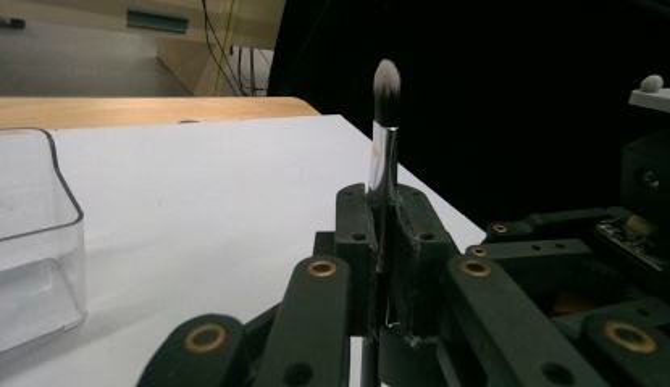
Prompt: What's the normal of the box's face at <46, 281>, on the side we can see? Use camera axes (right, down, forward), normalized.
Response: (0.66, 0.63, -0.40)

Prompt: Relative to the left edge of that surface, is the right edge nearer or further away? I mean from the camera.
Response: further away

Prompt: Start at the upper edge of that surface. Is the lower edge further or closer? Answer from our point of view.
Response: further

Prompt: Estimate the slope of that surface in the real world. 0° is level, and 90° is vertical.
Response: 89 deg

